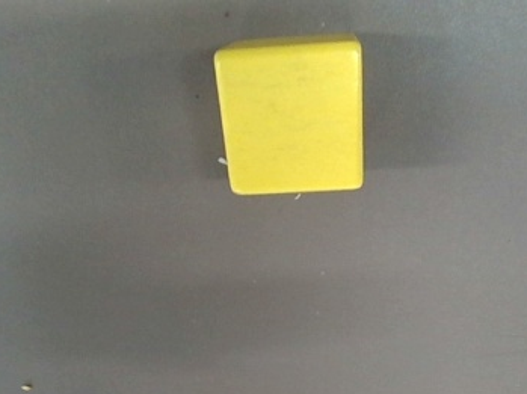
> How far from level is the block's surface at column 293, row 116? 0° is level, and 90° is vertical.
1 deg
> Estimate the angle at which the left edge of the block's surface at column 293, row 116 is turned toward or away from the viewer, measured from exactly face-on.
away by 4 deg
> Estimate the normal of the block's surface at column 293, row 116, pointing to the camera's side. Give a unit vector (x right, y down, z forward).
[-0.12, 0.25, -0.96]
